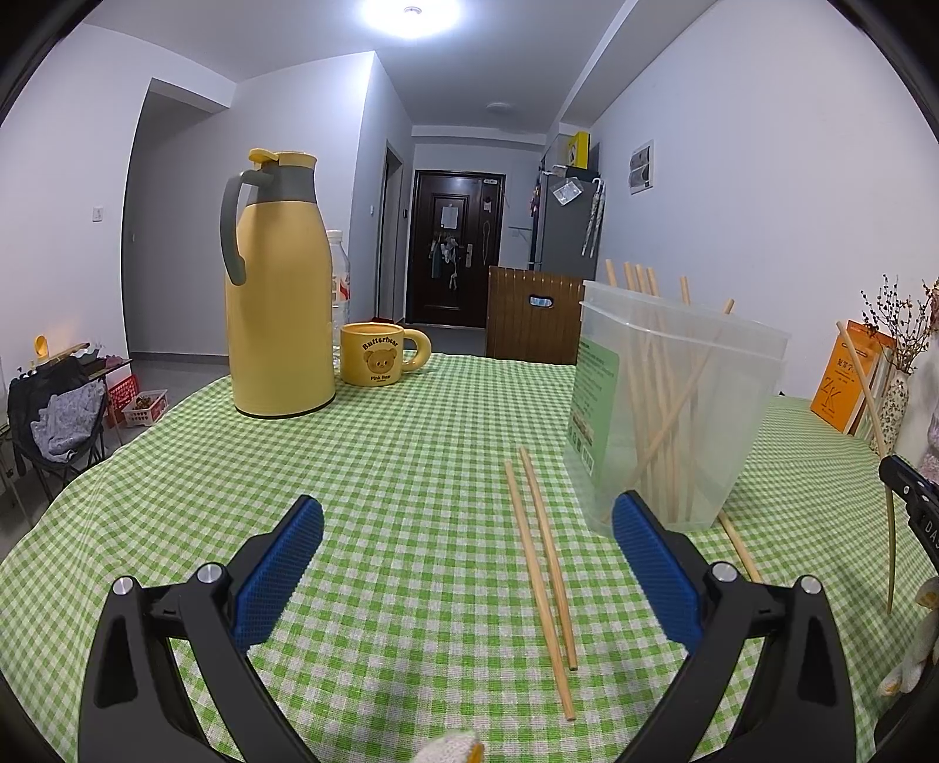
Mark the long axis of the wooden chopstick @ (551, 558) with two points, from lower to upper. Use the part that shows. (575, 669) and (524, 446)
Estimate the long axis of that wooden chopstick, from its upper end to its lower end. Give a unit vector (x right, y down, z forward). [0.00, 0.33, -0.94]
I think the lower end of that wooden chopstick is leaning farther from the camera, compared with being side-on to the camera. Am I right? nope
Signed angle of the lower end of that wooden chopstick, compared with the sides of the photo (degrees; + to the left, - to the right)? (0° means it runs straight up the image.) -13
